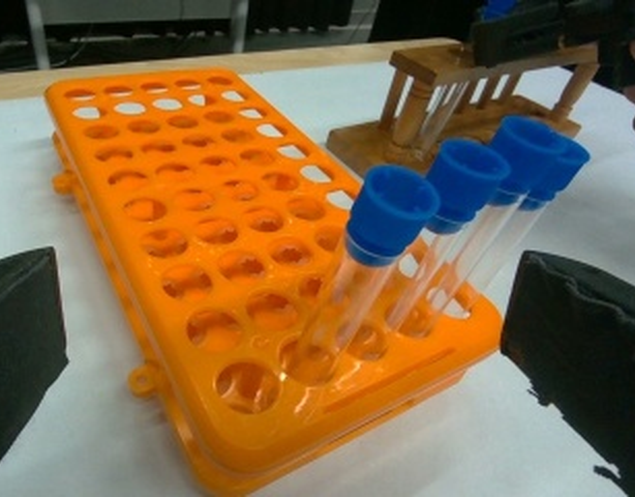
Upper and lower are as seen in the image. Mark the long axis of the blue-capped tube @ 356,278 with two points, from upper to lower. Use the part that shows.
409,171 and 303,383

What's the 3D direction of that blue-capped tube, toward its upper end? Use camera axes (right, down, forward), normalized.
(0.23, -0.64, -0.73)

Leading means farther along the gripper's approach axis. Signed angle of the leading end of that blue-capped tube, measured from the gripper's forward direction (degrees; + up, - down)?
-58

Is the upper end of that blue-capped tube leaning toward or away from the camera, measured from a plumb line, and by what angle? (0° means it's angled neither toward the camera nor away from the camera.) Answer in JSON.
{"direction": "toward", "degrees": 6}

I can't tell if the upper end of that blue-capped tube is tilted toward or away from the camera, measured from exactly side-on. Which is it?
Toward

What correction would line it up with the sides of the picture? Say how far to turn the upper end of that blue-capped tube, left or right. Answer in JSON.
{"turn": "left", "degrees": 27}

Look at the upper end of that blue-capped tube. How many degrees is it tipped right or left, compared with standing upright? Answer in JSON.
{"direction": "right", "degrees": 2}

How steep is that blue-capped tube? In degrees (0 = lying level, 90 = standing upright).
83°

